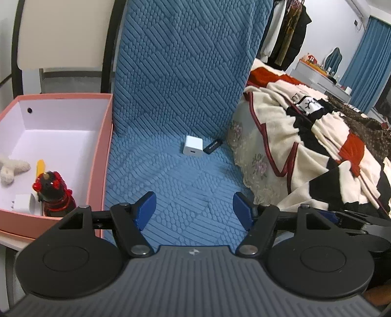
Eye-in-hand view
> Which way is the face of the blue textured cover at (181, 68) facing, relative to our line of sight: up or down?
down
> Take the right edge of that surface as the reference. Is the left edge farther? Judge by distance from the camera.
no
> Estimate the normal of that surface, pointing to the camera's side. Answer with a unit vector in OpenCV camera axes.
x=0.25, y=0.63, z=-0.74
